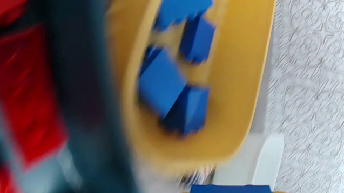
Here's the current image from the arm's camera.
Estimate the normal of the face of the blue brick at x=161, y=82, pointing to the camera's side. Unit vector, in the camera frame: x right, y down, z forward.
(0.74, 0.14, -0.66)
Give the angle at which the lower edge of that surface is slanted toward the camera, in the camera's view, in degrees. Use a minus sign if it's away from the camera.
-8
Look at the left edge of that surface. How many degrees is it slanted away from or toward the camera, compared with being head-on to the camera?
Toward by 45 degrees.
